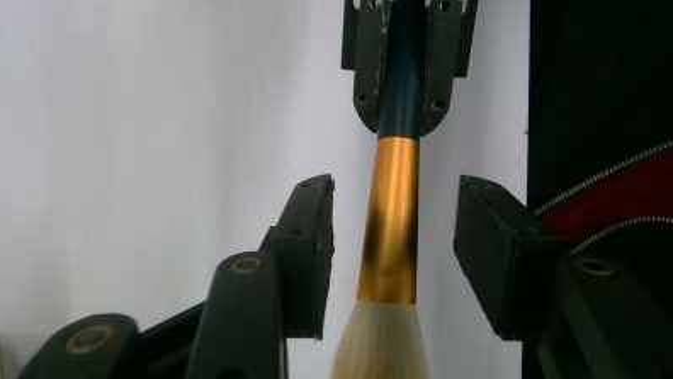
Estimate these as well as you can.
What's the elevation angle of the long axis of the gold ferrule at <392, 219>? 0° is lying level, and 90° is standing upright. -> 9 degrees.
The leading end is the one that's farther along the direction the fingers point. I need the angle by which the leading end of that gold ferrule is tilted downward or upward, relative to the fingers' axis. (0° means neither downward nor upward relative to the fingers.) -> Upward by 65 degrees.
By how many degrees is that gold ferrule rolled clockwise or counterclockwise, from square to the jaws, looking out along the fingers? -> Clockwise by 6 degrees.
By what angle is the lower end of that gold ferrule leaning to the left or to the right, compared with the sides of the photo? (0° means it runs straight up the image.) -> To the left by 5 degrees.
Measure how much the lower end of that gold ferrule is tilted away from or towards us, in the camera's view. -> Towards us by 5 degrees.
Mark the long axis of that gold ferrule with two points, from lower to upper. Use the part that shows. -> <385, 302> and <399, 137>
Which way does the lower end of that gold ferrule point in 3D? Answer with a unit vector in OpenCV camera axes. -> (-0.11, 0.98, -0.16)
